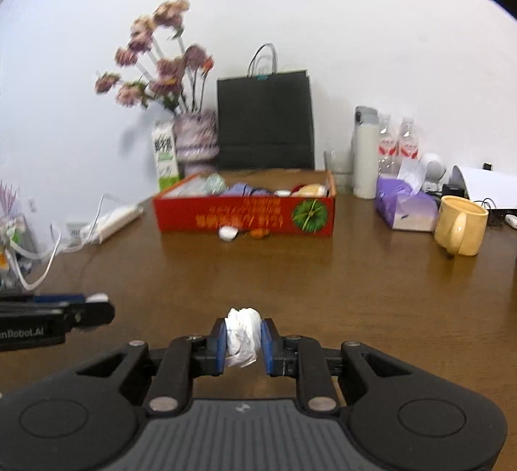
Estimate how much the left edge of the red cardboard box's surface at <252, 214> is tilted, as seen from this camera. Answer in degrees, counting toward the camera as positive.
-13
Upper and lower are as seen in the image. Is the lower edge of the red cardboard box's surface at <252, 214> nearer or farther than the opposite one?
farther
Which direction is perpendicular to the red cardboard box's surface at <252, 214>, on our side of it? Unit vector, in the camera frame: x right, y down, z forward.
[-0.19, 0.45, -0.87]
